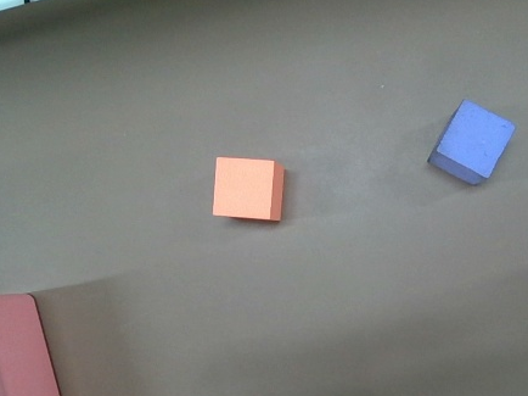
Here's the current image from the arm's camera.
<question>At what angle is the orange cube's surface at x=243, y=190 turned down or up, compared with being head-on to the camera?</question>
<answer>4° up.</answer>
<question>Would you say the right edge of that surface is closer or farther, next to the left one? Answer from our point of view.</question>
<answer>Closer.</answer>
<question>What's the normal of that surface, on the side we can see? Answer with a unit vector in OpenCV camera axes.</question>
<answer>[-0.20, -0.05, -0.98]</answer>
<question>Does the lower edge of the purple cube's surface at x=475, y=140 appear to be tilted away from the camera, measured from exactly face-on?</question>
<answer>No.</answer>
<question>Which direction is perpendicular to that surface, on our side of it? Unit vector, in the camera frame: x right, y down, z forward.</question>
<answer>[-0.21, -0.08, -0.97]</answer>
